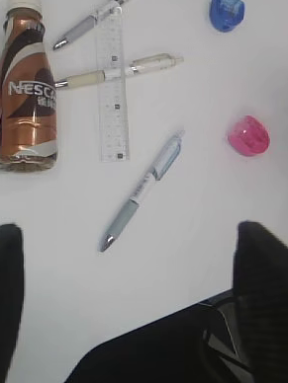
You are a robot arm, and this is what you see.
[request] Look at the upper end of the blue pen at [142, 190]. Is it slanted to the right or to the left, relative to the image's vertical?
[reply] To the right.
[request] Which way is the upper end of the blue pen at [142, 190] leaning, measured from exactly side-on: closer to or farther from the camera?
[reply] Farther from the camera.
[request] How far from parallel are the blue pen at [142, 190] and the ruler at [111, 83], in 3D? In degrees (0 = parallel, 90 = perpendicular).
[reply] 41°.
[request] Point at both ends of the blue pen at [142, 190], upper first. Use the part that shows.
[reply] [184, 132] and [99, 250]
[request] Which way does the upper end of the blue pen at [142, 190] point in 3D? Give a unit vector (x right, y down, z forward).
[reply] x=0.55, y=-0.77, z=0.32
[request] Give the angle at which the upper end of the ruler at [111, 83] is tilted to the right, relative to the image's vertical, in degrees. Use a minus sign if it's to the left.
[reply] -3
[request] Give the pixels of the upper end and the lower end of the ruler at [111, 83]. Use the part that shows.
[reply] [108, 2] and [115, 161]
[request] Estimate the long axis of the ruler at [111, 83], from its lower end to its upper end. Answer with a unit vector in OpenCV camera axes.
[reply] x=-0.06, y=-1.00, z=0.06
